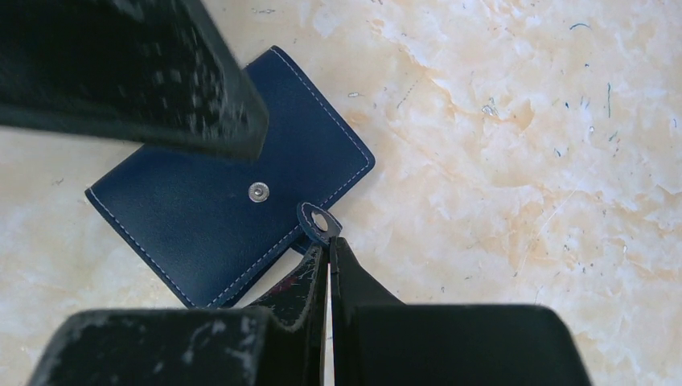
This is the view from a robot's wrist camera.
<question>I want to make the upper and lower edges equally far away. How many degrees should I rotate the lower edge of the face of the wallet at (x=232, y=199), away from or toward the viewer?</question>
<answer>Turn it 6° away from the viewer.</answer>
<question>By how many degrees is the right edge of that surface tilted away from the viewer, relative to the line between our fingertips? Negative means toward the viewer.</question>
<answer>10</answer>
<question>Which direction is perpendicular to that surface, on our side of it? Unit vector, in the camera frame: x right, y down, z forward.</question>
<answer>[0.18, -0.12, -0.98]</answer>
